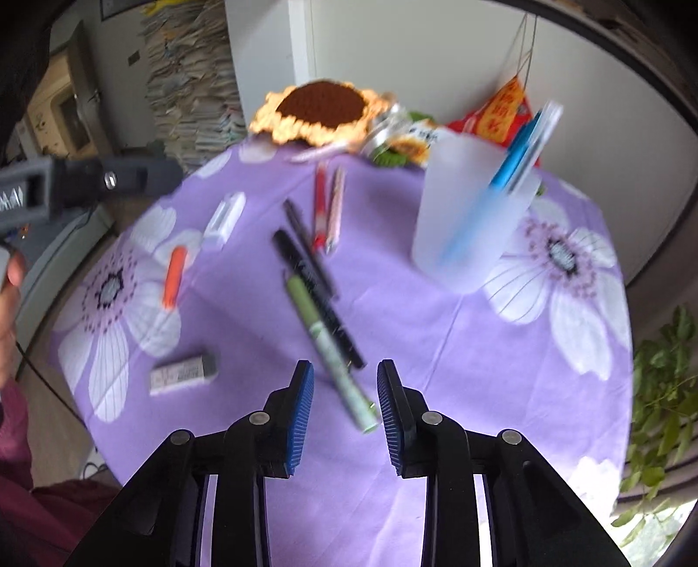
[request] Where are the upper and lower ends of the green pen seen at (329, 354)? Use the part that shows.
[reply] (290, 276) and (371, 431)
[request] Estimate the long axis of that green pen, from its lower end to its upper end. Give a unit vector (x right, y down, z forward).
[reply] (-0.46, -0.72, 0.52)
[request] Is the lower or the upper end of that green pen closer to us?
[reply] the lower end
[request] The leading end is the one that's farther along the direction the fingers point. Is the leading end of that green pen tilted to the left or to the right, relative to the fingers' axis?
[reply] to the left
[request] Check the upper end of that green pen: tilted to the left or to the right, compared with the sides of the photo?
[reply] to the left
